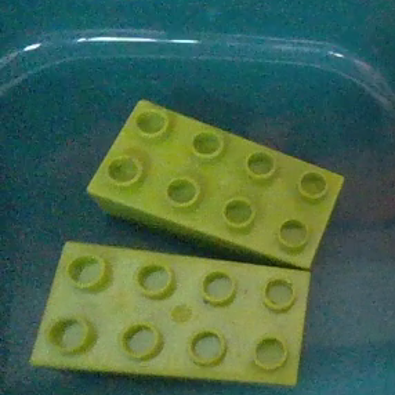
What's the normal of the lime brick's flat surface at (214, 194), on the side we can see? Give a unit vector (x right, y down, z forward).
[-0.12, -0.33, -0.94]

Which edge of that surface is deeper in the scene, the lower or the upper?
upper

